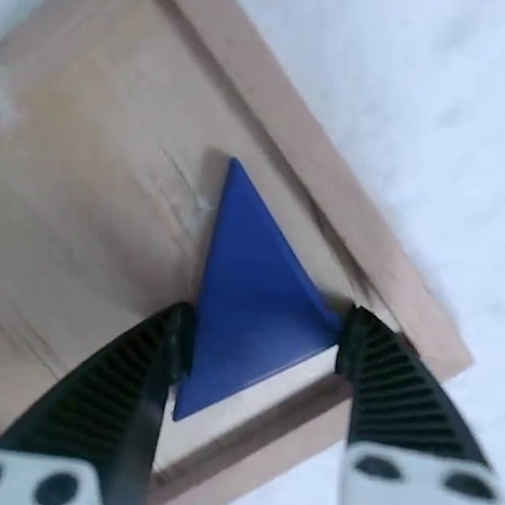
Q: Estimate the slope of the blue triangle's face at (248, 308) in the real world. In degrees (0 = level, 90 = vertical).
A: 2°
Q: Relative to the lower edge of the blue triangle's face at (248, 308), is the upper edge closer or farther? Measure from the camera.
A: closer
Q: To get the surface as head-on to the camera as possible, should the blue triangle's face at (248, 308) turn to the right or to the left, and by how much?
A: turn it left by 2°
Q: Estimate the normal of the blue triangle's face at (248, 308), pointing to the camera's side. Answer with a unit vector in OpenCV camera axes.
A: (0.04, 0.30, -0.95)
